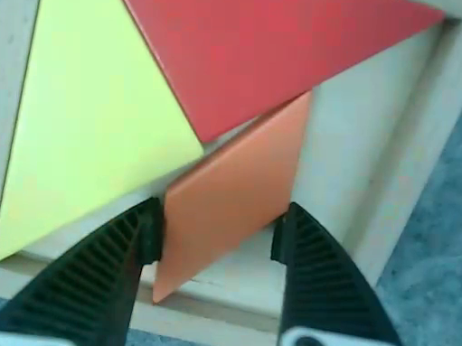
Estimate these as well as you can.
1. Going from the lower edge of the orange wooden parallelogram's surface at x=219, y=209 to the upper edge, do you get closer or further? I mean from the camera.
Closer
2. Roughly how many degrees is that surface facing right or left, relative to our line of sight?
Right by 4°
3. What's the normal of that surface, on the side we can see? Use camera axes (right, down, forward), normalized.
(0.09, 0.37, -0.92)
